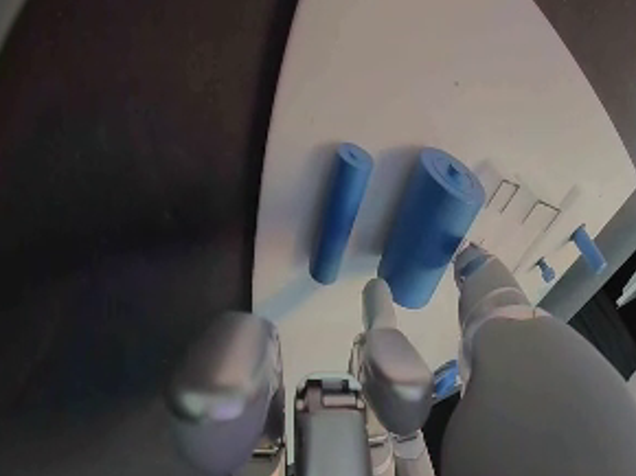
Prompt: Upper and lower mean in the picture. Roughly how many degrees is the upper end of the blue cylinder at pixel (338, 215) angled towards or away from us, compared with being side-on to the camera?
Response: towards by 35 degrees

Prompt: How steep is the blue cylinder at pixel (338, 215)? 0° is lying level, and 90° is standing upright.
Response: 0 degrees

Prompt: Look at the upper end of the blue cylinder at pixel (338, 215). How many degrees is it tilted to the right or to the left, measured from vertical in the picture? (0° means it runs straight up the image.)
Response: right by 16 degrees

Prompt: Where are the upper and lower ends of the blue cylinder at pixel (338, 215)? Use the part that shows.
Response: (359, 147) and (320, 283)

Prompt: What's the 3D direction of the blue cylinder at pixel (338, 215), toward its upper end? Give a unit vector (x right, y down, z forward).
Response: [0.22, -0.76, -0.61]

